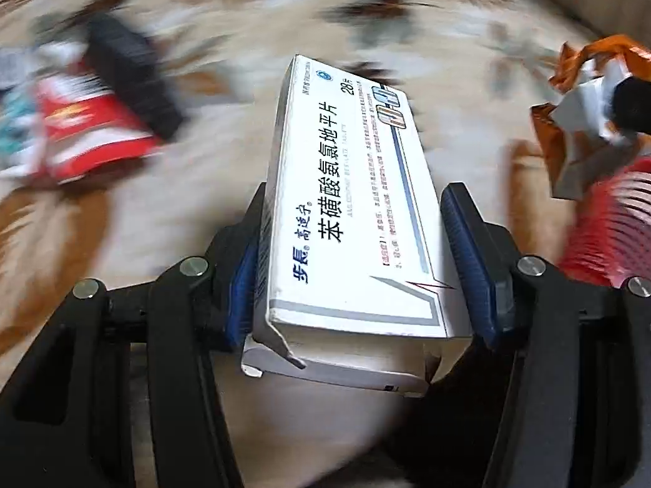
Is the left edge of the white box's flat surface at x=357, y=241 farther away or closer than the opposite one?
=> Closer
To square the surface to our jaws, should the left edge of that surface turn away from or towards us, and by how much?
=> Turn it 21° away from us
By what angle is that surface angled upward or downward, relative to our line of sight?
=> 31° upward
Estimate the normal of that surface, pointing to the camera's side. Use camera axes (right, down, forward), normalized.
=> (0.30, -0.47, -0.83)
